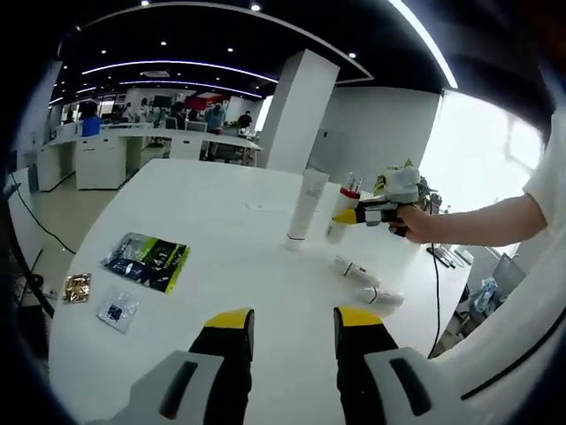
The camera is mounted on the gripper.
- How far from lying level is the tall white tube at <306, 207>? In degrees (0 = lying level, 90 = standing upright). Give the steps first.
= Ends: lower <293, 243>; upper <318, 171>
Axis, upper to lower (right, down, forward): (-0.28, 0.91, 0.31)
Up: (0.27, -0.88, -0.39)
Result: 85°
